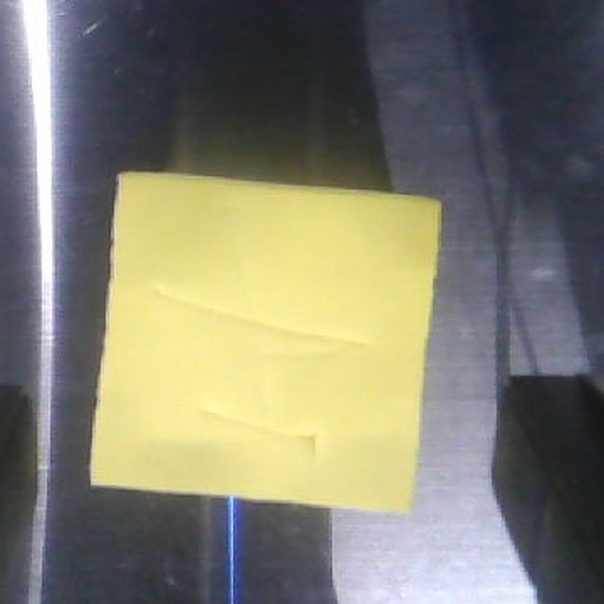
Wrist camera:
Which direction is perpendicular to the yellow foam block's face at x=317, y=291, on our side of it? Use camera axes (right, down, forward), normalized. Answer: x=0.04, y=0.10, z=-0.99
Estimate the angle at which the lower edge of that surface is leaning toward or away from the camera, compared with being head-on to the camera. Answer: 5° away from the camera
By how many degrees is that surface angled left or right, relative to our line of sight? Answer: 3° right
